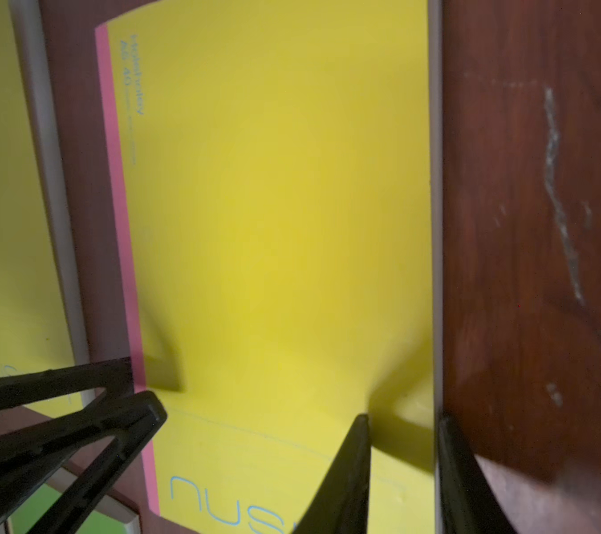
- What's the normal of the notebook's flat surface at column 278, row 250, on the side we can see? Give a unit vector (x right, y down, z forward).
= (-0.64, 0.14, -0.76)
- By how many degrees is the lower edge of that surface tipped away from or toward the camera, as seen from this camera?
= Away by 8°
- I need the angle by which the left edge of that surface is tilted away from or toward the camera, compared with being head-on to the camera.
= Away by 44°
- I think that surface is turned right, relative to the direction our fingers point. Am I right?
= No
